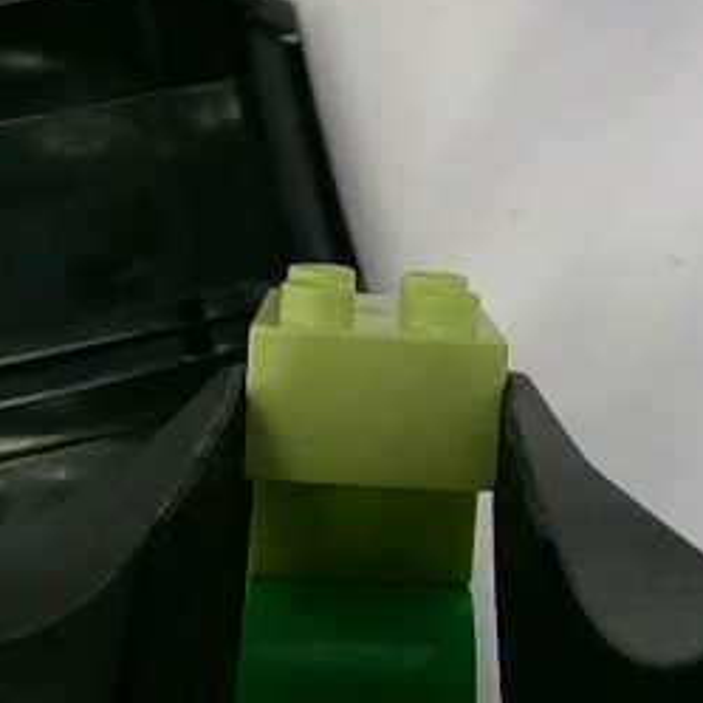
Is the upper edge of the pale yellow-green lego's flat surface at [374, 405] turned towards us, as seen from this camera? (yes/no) yes
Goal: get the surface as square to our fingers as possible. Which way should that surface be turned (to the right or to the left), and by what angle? turn it left by 6°
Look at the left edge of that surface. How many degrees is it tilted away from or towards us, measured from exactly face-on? towards by 1°
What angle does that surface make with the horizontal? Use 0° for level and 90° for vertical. 23°
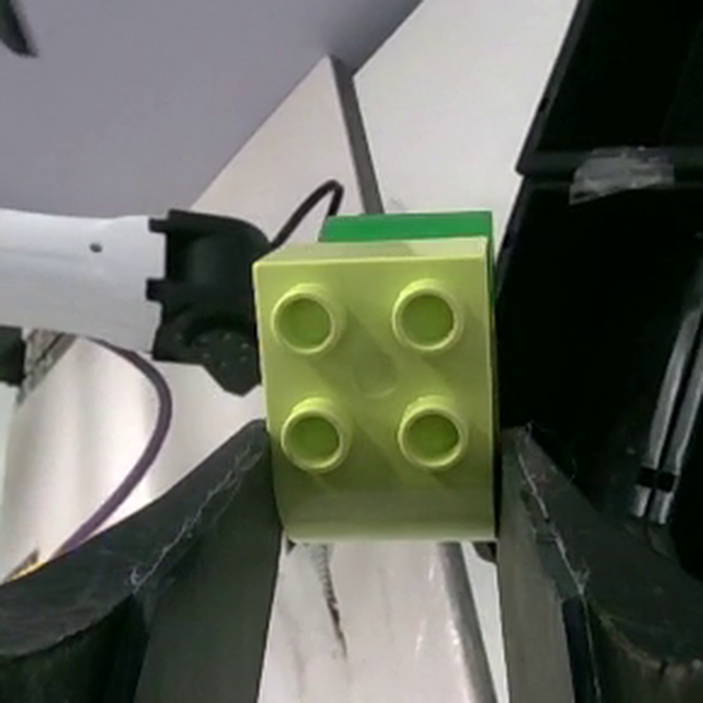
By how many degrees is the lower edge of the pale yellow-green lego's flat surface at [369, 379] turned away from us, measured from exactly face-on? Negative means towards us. 15
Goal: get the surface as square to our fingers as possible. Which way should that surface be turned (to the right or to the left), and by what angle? turn it right by 1°
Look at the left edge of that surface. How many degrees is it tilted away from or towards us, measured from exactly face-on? away by 5°
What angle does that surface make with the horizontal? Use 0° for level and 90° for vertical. 57°
